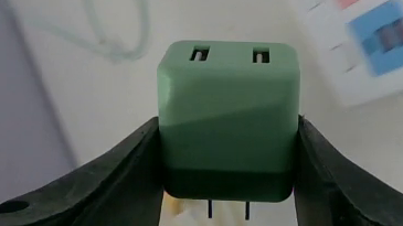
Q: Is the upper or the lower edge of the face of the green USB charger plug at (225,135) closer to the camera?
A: Upper
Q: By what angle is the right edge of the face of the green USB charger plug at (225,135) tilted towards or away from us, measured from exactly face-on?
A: Towards by 4 degrees
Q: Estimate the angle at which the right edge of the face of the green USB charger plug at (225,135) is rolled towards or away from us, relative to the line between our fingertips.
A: Towards by 1 degree
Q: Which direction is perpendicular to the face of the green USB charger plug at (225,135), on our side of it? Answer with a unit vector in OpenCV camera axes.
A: (-0.12, 0.39, -0.91)
